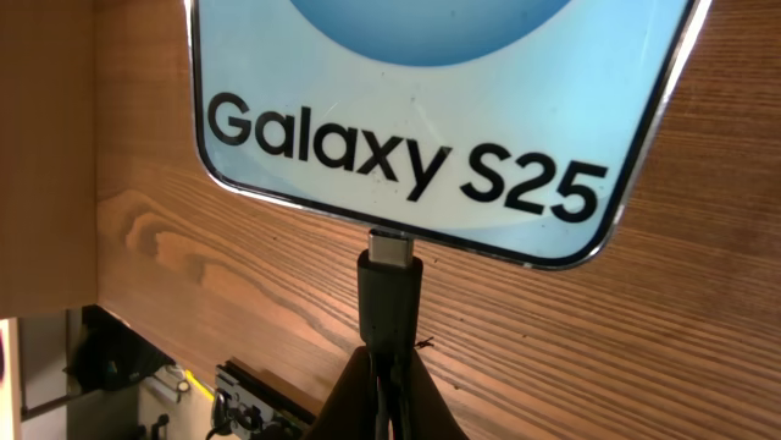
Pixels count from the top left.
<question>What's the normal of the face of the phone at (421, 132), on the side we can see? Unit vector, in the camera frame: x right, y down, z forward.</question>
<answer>x=-0.28, y=0.30, z=-0.91</answer>
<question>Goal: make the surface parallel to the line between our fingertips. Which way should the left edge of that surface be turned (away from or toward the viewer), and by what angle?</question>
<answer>Turn it toward the viewer by 17°.</answer>
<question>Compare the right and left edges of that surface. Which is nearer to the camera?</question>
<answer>The right edge.</answer>
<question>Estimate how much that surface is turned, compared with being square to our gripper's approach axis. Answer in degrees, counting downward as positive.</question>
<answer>-6</answer>
